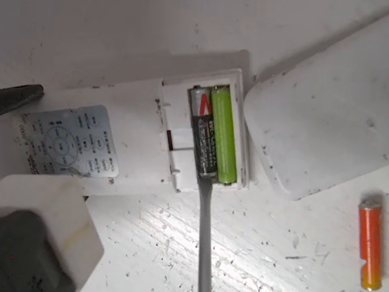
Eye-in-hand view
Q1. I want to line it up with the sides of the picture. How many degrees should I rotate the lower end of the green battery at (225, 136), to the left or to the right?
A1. turn it to the left by 4°

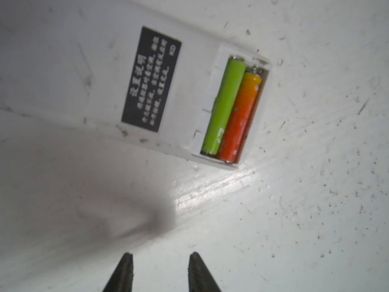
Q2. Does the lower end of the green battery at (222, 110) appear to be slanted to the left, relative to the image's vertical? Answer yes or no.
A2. yes

